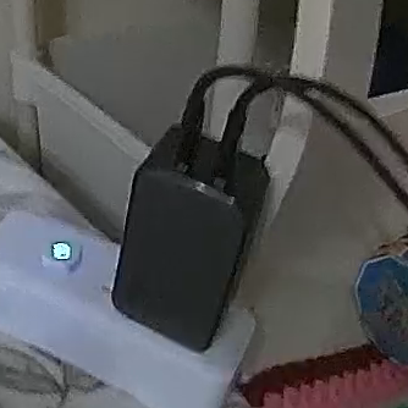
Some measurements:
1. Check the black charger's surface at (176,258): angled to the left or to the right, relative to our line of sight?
left
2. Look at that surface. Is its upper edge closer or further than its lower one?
closer
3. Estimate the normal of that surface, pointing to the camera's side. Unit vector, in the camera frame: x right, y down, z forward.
x=-0.28, y=0.47, z=-0.84
